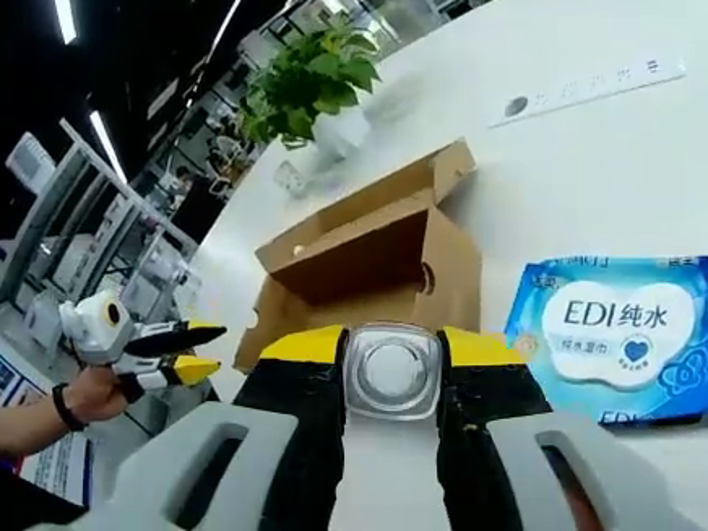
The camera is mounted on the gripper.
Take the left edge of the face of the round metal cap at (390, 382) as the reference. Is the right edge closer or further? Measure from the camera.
Closer
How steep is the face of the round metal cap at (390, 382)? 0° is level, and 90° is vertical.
44°
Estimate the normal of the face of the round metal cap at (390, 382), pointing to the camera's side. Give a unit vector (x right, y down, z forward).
[-0.25, -0.10, -0.96]
